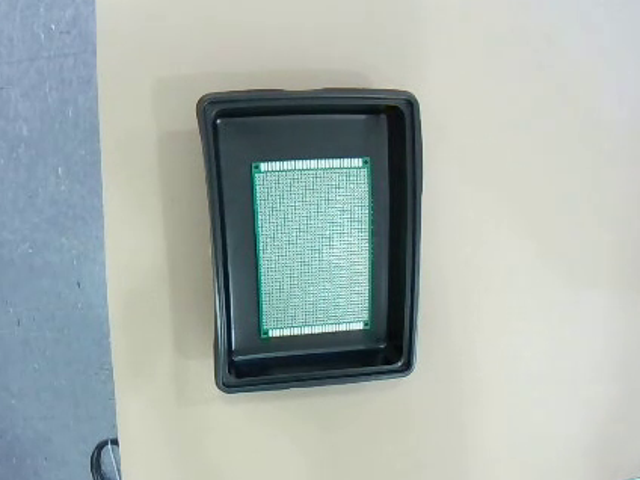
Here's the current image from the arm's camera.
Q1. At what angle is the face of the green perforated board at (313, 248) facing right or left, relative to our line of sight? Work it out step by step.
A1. Normal (right, down, forward): [0.26, 0.18, -0.95]
Result: 14 degrees right

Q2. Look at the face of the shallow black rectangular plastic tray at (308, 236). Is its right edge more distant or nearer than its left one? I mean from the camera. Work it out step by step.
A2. Normal (right, down, forward): [0.25, 0.18, -0.95]
Result: more distant

